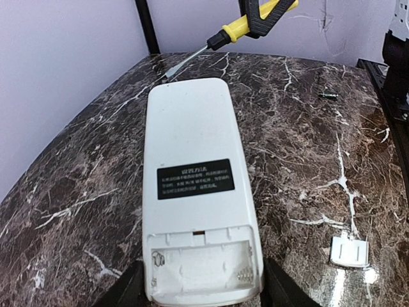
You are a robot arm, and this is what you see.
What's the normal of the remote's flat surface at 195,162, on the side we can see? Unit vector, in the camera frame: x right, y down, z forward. [-0.09, -0.50, -0.86]
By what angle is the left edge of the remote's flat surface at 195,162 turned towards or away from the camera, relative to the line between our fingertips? 5° away from the camera.
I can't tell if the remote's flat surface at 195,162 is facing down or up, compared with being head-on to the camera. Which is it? Up.
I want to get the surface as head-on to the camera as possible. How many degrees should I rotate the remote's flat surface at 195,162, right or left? Turn it 8° right.
